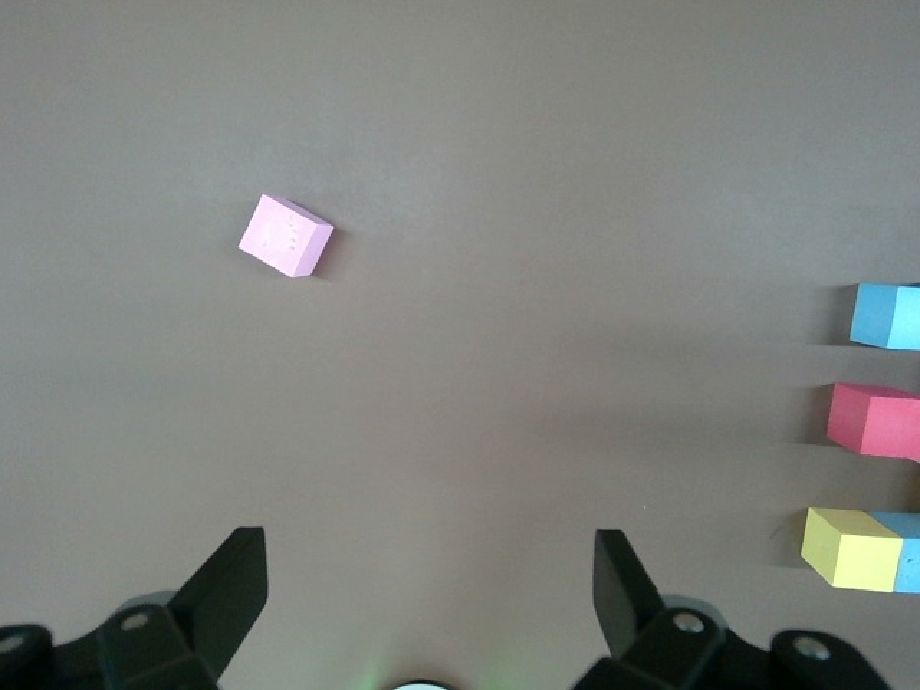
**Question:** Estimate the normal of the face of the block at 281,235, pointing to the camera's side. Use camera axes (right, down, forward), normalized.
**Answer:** x=-0.08, y=0.16, z=-0.98

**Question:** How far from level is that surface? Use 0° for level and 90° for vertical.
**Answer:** 0 degrees

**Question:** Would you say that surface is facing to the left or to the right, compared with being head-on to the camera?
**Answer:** Left

